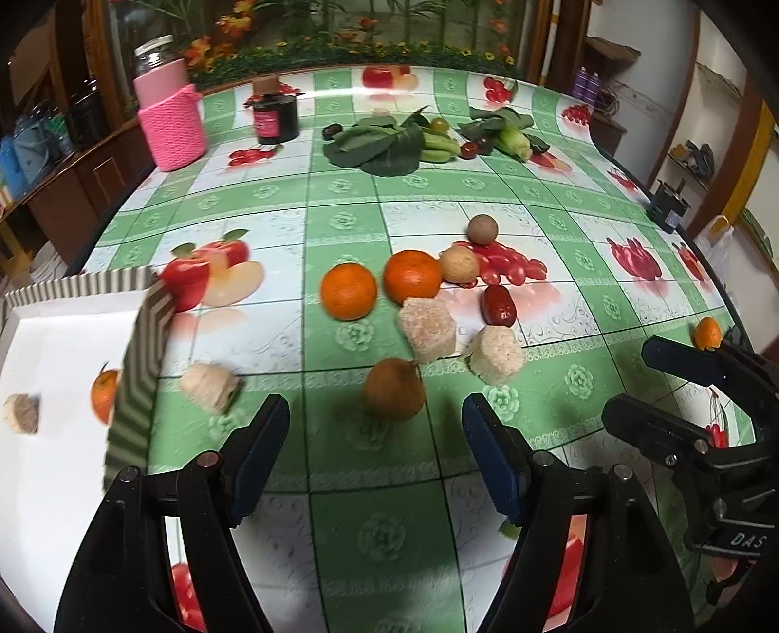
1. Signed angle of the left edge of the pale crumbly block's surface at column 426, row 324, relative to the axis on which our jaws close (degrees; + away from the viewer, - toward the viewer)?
18
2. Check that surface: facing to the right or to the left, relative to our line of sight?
to the left
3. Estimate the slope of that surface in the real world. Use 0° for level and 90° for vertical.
22 deg
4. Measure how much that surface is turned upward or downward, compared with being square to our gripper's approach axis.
38 deg upward
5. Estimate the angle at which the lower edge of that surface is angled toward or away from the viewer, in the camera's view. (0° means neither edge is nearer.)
21 deg toward the viewer
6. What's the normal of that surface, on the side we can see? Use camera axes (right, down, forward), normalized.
[-0.25, -0.38, -0.89]
